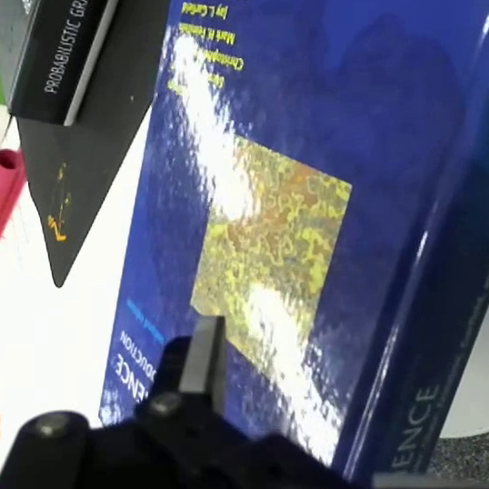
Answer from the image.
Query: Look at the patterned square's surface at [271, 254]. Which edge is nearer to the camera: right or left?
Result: Right.
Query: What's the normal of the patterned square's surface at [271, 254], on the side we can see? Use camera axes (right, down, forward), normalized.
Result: (-0.82, -0.04, -0.57)
